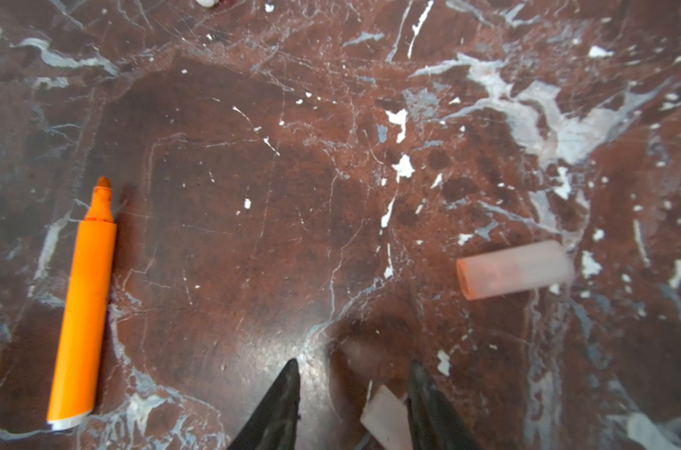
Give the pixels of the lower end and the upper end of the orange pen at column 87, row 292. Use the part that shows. column 65, row 429 and column 105, row 177
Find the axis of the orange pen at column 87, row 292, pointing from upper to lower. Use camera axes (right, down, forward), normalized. x=0.01, y=0.98, z=-0.20
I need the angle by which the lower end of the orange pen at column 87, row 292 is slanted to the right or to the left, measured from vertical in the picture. to the left by 9°
